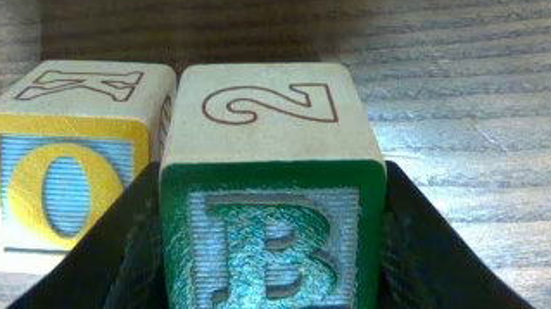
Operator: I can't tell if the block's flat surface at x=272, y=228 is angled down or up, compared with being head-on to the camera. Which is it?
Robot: Down.
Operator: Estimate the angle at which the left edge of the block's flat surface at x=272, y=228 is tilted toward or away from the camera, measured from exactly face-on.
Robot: 4° toward.
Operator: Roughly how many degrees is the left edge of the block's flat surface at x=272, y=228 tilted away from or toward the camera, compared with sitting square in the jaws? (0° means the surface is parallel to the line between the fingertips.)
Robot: 2° toward.
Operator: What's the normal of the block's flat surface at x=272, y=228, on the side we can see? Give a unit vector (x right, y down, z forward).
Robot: (0.06, 0.49, -0.87)
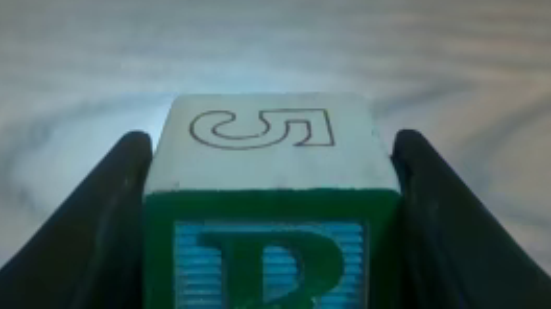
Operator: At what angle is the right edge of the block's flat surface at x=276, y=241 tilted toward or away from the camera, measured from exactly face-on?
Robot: 3° away.
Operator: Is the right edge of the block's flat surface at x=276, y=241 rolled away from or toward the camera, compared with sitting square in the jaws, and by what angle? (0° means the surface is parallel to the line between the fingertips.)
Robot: 2° away.
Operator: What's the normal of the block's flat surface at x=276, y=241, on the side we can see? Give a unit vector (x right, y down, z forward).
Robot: (0.05, 0.44, -0.90)
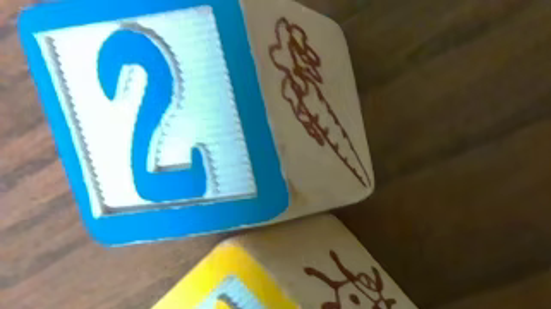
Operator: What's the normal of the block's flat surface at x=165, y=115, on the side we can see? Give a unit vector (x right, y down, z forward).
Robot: (-0.50, 0.03, -0.86)
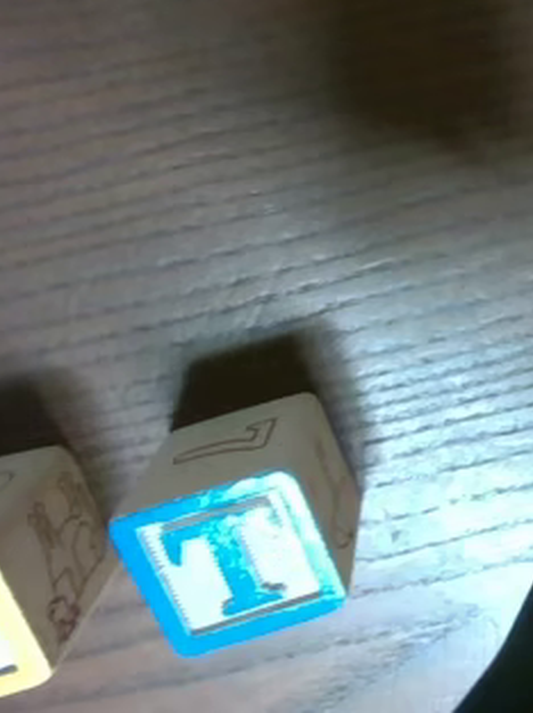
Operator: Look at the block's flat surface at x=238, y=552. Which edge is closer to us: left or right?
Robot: Right.
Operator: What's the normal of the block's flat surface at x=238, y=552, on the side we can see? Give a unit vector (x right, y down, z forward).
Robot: (-0.20, 0.33, -0.92)
